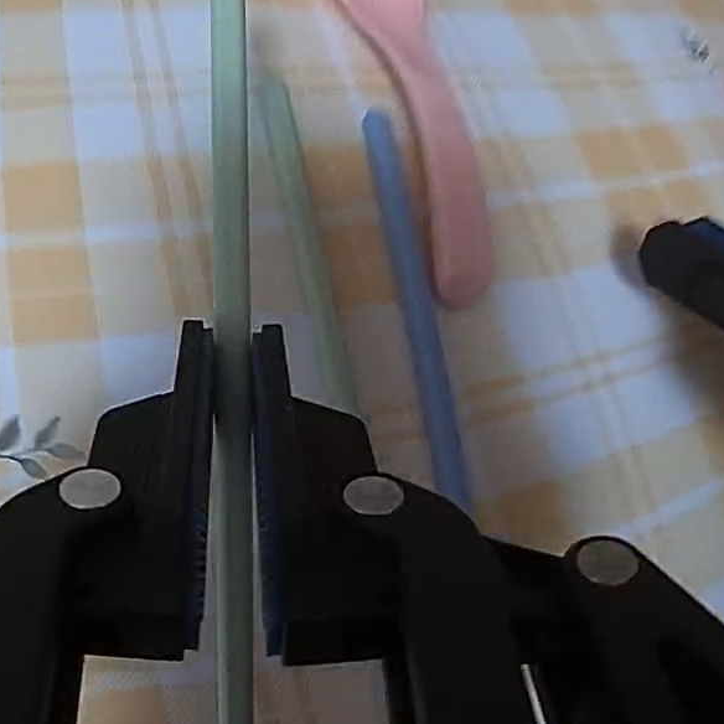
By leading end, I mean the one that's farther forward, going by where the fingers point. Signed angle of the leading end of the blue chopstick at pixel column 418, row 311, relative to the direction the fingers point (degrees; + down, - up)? -40
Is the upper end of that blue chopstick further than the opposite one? Yes.
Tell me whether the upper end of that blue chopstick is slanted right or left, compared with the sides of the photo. Left.
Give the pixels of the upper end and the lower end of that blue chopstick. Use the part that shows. column 372, row 108 and column 457, row 515
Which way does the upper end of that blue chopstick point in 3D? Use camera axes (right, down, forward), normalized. (-0.16, -0.94, 0.29)
